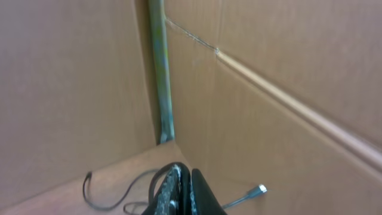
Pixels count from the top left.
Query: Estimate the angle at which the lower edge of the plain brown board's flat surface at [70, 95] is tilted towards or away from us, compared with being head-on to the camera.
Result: 32 degrees away from us
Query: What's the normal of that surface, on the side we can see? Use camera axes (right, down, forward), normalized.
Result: (0.48, 0.57, -0.67)
